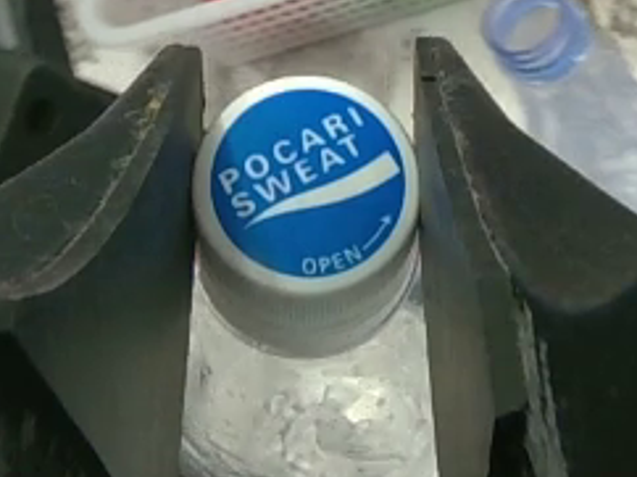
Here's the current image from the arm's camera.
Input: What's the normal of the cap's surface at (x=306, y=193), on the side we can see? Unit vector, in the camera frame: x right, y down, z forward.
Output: [0.02, -0.24, -0.97]
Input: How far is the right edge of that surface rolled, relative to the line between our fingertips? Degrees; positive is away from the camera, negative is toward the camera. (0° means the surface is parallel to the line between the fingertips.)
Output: 3
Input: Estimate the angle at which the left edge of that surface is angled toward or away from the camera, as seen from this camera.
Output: 0 deg.
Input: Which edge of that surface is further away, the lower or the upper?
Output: Upper.
